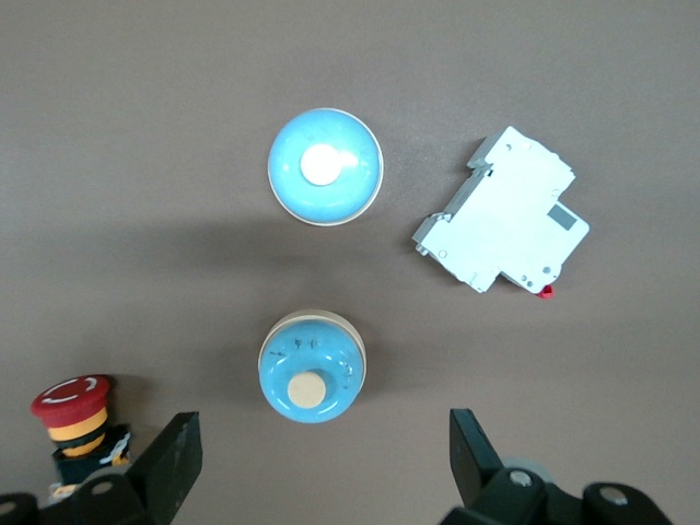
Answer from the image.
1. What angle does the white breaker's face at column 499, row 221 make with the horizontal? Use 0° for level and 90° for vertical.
1°
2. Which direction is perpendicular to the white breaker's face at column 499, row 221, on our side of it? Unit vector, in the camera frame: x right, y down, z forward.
x=-0.02, y=0.14, z=-0.99
